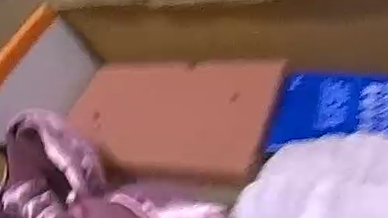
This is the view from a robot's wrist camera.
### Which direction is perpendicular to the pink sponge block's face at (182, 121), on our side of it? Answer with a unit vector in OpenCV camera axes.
(-0.28, -0.73, -0.62)

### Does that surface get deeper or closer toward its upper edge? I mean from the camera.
deeper

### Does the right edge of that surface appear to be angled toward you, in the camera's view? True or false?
true

